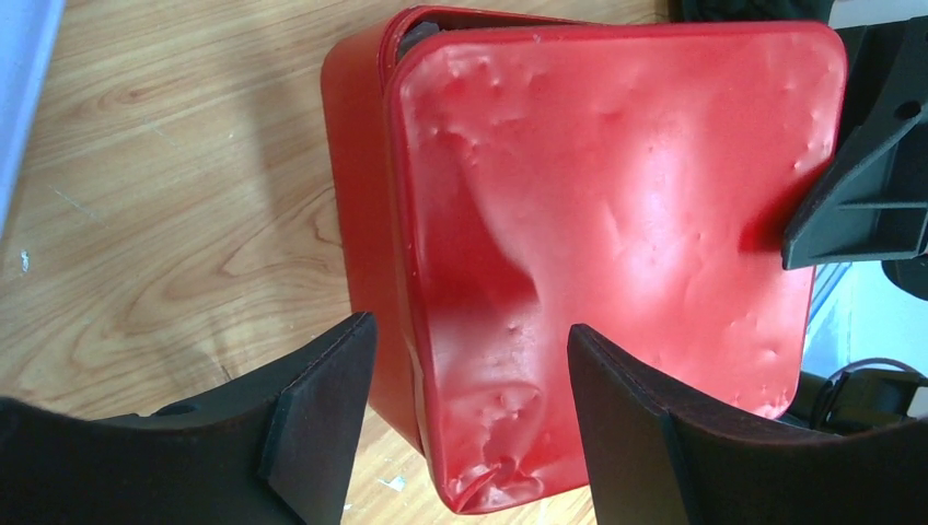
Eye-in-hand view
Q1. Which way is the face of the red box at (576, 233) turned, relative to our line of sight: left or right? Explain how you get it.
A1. Normal (right, down, forward): x=0.31, y=0.24, z=-0.92
Result: Right.

